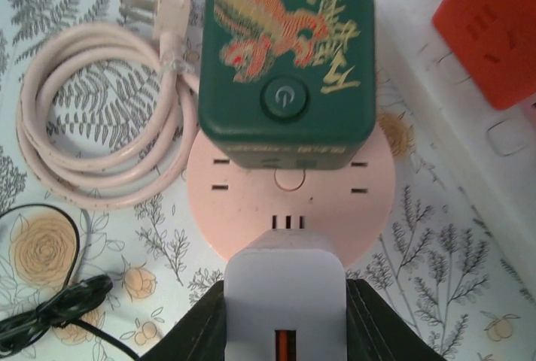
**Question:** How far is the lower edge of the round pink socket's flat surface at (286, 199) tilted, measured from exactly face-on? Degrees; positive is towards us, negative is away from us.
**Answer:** 3

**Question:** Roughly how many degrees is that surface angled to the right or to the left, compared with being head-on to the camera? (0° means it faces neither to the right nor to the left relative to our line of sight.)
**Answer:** to the left by 2 deg

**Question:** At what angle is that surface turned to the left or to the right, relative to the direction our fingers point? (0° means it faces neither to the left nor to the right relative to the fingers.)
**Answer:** 0 deg

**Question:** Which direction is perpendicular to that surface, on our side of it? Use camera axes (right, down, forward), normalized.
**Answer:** (-0.09, -0.11, -0.99)

